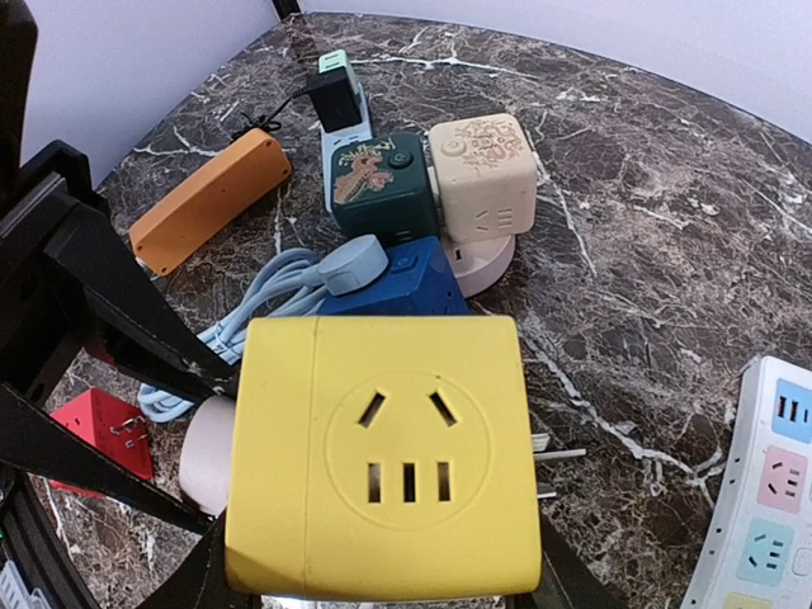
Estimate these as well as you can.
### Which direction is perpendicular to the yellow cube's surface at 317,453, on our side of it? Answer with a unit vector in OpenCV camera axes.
(0.03, -0.48, -0.88)

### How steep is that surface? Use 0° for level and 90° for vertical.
13 degrees

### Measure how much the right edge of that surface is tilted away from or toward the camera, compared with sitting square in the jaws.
1 degree away

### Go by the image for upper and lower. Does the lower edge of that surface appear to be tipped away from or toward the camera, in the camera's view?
toward

